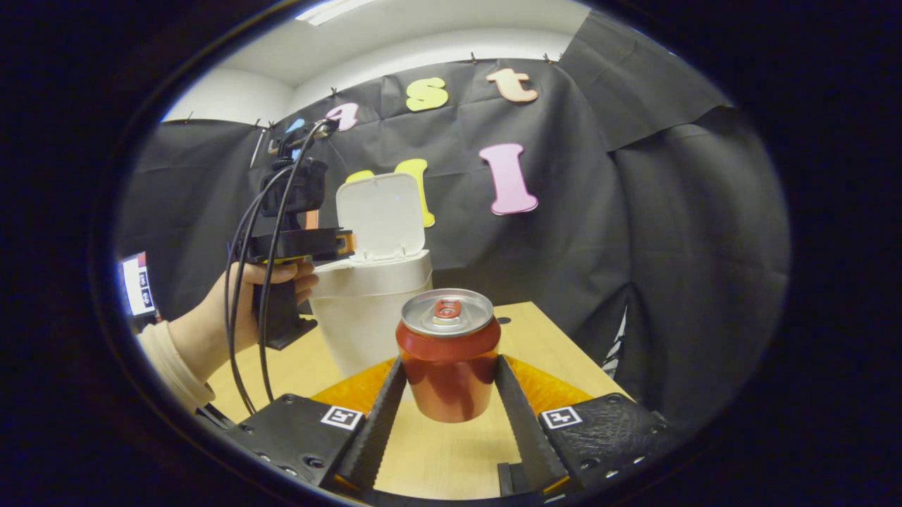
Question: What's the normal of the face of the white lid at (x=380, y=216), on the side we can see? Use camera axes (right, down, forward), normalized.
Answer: (0.04, 0.17, -0.98)

